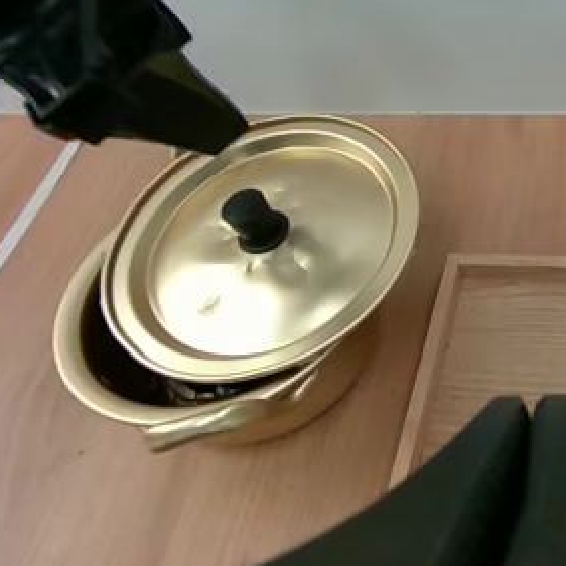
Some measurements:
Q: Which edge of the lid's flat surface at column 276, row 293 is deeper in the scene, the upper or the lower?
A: The upper edge.
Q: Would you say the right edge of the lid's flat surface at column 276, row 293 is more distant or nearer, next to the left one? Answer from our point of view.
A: Nearer.
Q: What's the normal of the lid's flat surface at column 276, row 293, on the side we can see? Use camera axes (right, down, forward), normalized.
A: (-0.33, -0.55, -0.76)
